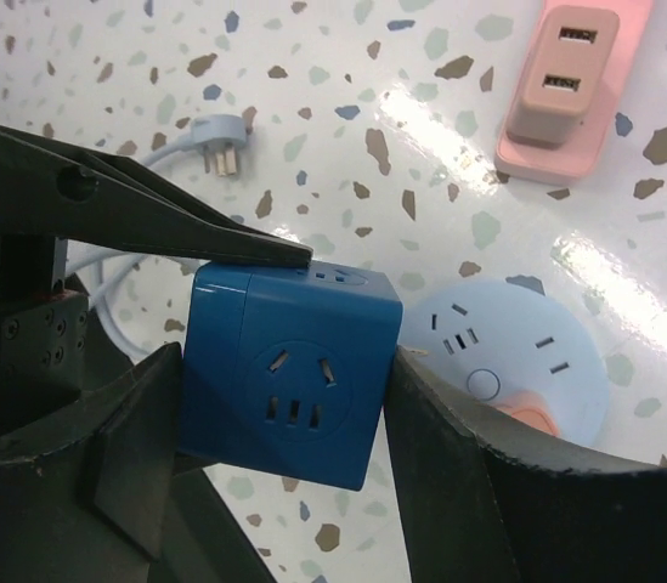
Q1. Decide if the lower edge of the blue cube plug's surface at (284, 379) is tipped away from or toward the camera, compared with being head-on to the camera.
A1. Away.

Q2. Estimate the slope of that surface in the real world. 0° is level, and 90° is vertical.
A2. 26 deg.

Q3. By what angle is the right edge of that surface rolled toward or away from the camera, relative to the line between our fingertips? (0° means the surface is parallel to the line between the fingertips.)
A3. 4 deg toward.

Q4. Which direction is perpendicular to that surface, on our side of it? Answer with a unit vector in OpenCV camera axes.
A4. (0.02, 0.17, -0.99)

